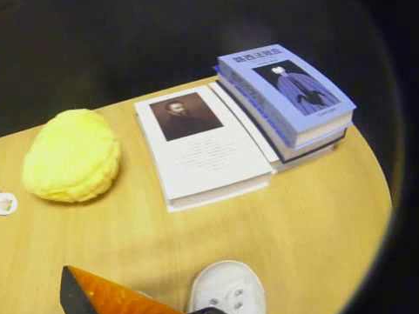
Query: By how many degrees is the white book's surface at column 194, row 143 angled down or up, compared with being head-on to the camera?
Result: 48 deg up.
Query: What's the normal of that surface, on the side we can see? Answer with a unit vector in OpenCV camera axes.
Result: (0.01, -0.71, -0.71)
